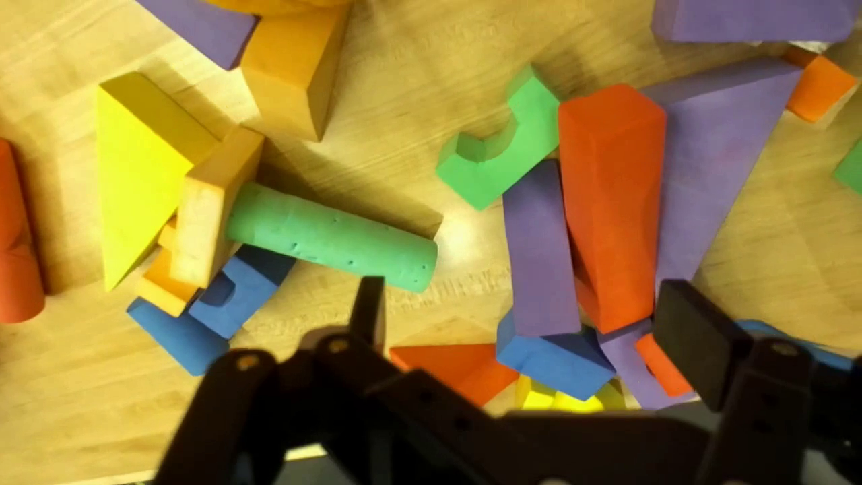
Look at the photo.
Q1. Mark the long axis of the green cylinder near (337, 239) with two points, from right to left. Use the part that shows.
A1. (434, 268) and (232, 208)

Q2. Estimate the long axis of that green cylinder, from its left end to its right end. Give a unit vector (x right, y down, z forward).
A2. x=0.94, y=0.29, z=0.18

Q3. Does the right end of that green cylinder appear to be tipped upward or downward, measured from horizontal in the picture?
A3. down

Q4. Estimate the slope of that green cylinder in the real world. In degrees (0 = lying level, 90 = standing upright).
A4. 8 deg

